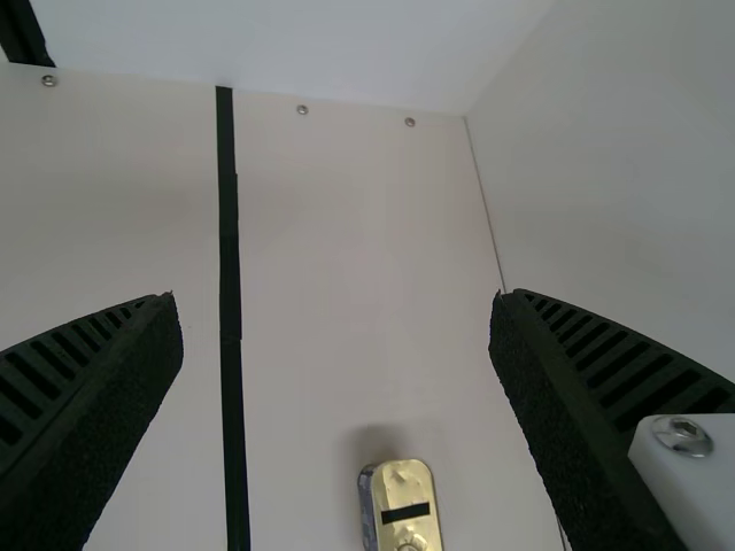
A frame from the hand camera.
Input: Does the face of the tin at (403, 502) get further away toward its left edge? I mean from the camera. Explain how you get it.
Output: Normal (right, down, forward): [0.30, -0.32, -0.90]
Result: No.
